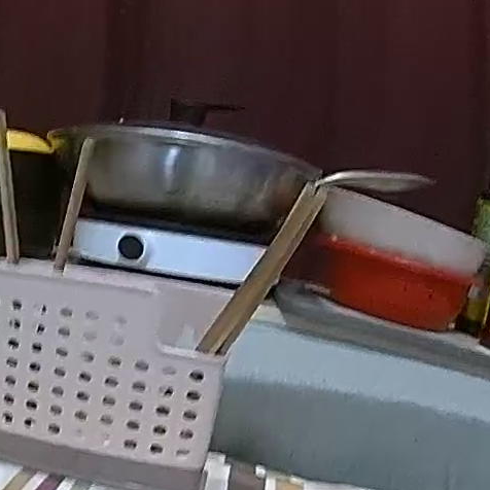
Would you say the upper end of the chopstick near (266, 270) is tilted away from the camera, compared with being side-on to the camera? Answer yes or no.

No

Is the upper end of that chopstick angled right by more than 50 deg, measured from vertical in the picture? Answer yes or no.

No

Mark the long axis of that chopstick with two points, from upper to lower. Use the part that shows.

(323, 185) and (207, 356)

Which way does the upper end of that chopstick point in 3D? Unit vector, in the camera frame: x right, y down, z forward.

x=0.50, y=-0.78, z=-0.38

